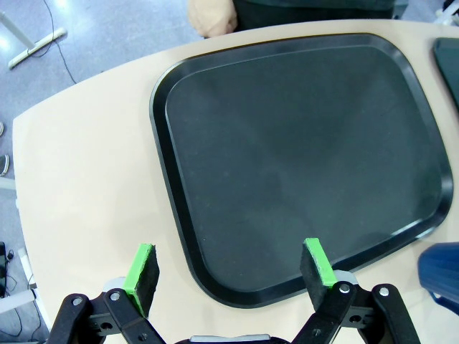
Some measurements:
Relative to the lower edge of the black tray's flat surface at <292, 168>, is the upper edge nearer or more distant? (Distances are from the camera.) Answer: more distant
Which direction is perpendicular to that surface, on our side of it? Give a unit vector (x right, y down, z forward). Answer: x=0.04, y=-0.16, z=-0.99
